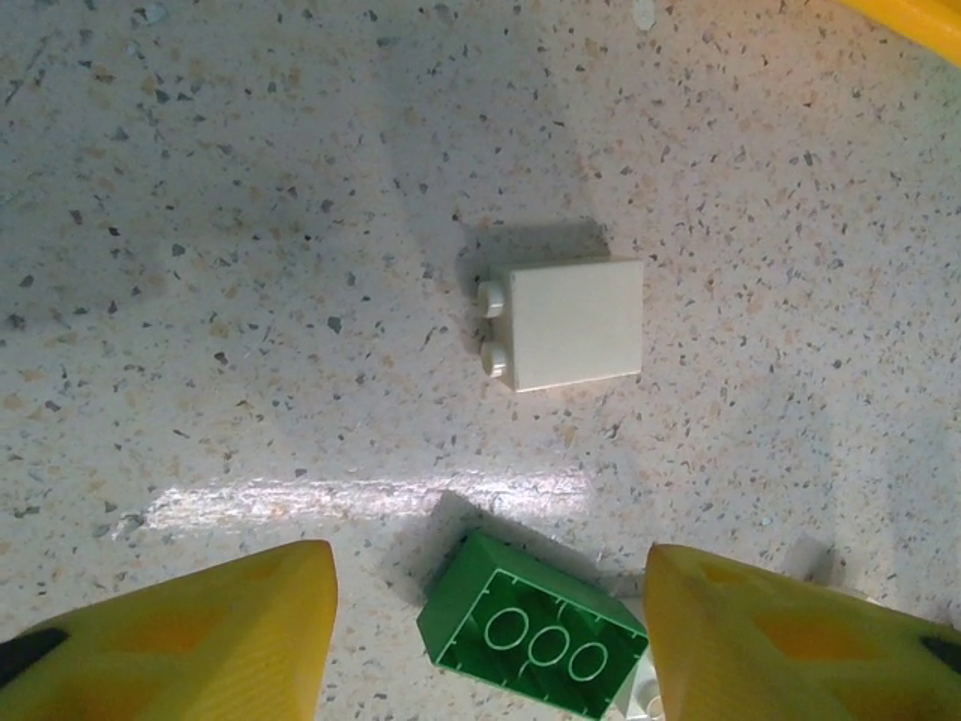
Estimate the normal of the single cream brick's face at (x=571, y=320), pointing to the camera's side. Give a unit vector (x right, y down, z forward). x=0.34, y=0.22, z=-0.91
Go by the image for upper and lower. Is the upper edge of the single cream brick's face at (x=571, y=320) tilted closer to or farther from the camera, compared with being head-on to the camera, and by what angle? 11 degrees closer to the camera
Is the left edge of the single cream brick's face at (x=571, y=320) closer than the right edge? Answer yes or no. Yes
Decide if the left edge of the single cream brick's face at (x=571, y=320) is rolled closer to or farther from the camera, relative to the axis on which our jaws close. Closer to the camera
